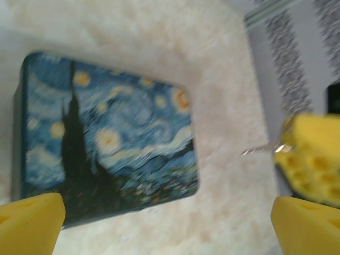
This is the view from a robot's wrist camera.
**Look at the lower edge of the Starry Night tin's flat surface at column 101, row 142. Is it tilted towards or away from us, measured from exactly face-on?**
towards

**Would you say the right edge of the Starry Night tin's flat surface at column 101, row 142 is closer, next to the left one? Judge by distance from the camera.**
nope

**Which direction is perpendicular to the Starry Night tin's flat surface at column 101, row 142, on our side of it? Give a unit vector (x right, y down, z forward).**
(0.68, -0.20, -0.70)

